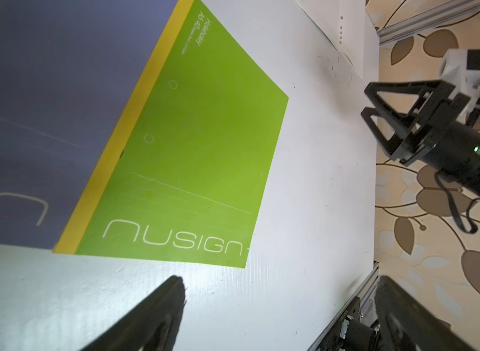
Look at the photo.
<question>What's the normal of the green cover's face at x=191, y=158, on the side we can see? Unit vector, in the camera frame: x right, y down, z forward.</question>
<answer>x=0.61, y=0.03, z=-0.79</answer>
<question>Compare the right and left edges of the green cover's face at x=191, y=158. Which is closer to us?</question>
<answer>the left edge</answer>
